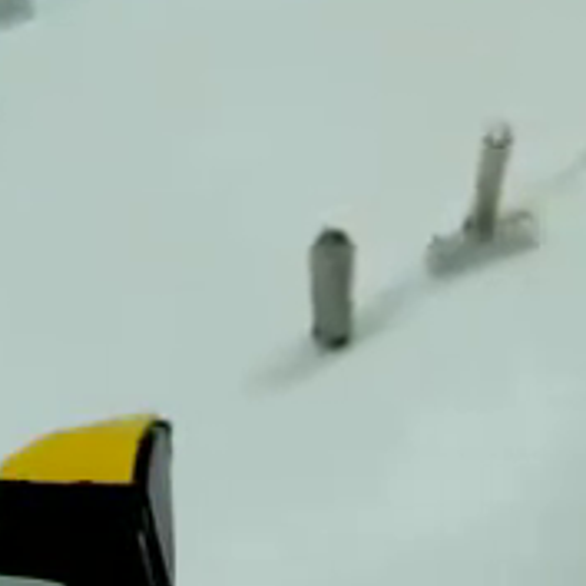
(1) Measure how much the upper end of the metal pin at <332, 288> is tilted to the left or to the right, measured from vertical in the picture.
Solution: 2° to the left
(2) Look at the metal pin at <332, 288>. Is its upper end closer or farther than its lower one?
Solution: closer
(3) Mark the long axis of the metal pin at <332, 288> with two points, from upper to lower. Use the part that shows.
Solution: <330, 230> and <334, 346>
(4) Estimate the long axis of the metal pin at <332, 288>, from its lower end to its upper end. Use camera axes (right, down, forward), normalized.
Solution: (-0.05, -0.63, -0.78)
